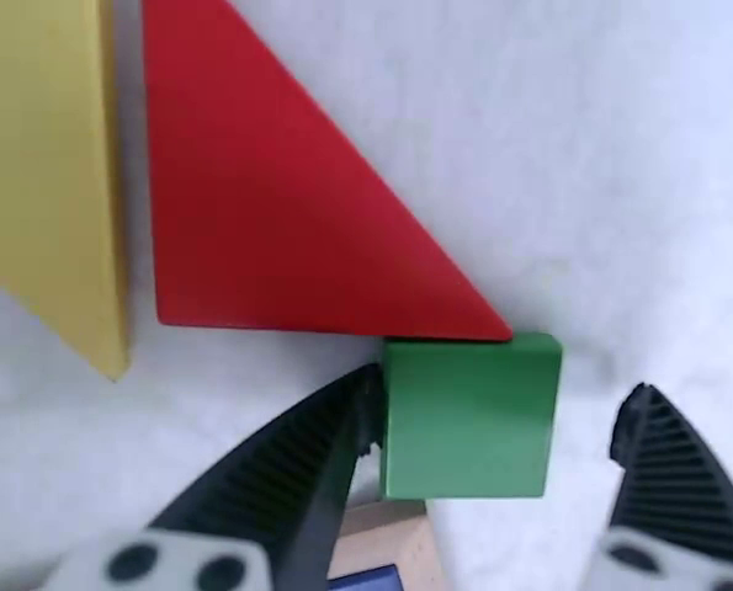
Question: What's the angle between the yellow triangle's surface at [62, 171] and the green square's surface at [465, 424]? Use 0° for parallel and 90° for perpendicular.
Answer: 3 deg

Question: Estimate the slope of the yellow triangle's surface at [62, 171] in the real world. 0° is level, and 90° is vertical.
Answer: 3 deg

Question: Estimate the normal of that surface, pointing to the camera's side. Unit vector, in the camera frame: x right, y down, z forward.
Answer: x=0.05, y=0.26, z=-0.96

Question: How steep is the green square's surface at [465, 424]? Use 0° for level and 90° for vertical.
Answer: 3 deg

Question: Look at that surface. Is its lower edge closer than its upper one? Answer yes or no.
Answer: no

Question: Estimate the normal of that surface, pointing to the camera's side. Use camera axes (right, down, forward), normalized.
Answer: x=0.01, y=0.27, z=-0.96

